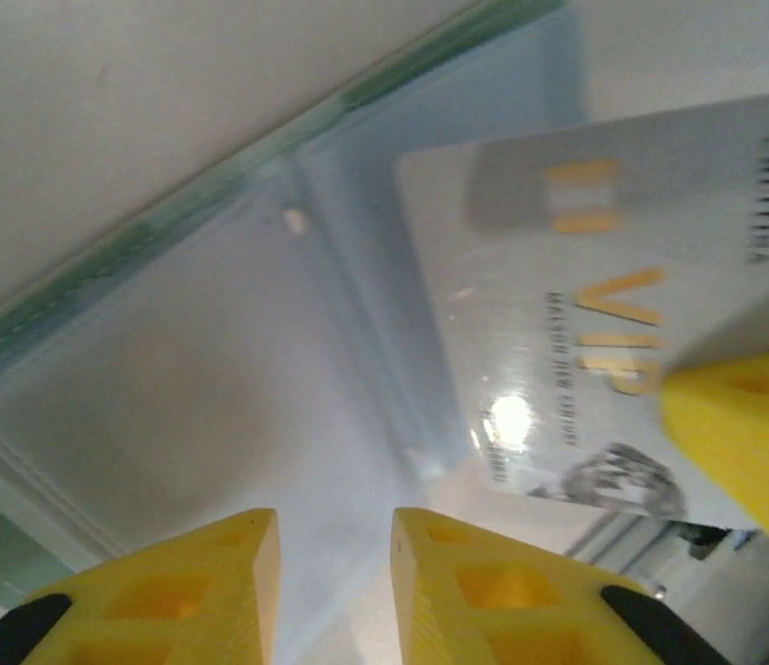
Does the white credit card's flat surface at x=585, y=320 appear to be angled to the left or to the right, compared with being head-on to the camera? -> To the left.
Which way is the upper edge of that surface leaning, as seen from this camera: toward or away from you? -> Toward me.
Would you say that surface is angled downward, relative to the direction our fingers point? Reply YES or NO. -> YES
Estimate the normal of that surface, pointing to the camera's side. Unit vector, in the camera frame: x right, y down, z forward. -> [-0.46, 0.55, -0.70]
